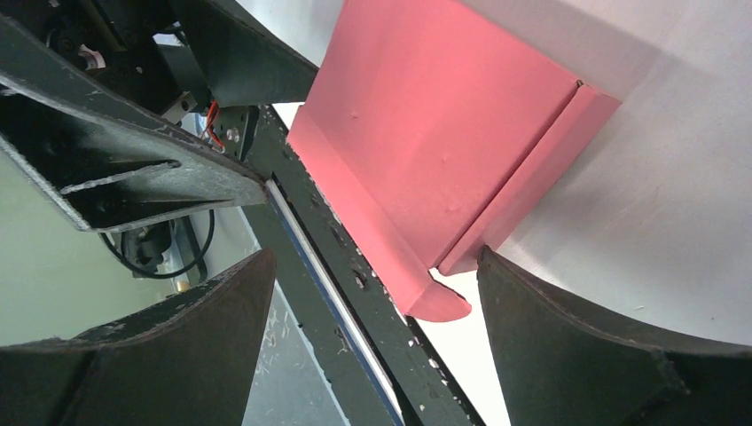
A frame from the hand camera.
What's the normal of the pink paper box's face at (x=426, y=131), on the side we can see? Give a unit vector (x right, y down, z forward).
[-0.72, 0.02, -0.69]
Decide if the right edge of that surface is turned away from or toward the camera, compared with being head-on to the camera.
toward the camera
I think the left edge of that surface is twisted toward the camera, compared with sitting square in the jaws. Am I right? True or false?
false
